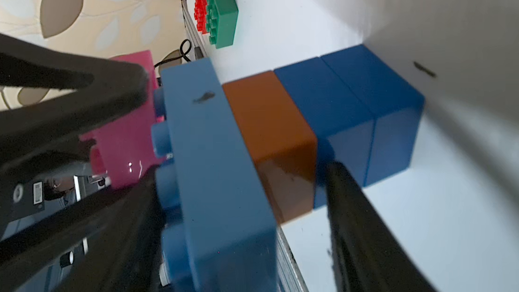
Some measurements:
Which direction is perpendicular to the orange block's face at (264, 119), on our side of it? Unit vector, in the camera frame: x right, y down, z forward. (-0.01, -0.65, -0.76)
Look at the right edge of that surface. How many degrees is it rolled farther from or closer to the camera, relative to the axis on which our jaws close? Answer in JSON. {"direction": "closer", "degrees": 3}
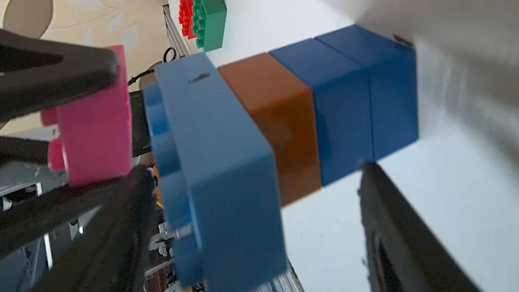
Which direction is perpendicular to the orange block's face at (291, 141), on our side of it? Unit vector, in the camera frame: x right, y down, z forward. (0.43, 0.48, -0.77)
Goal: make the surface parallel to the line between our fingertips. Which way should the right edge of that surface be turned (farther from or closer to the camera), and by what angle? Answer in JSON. {"turn": "closer", "degrees": 24}
